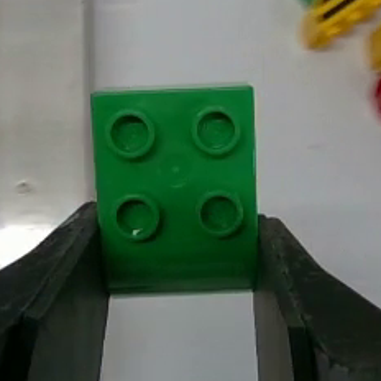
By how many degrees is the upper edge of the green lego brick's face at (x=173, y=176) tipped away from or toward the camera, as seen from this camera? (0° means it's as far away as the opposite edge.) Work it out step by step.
Normal (right, down, forward): [0.01, 0.20, -0.98]
Result: 10 degrees toward the camera
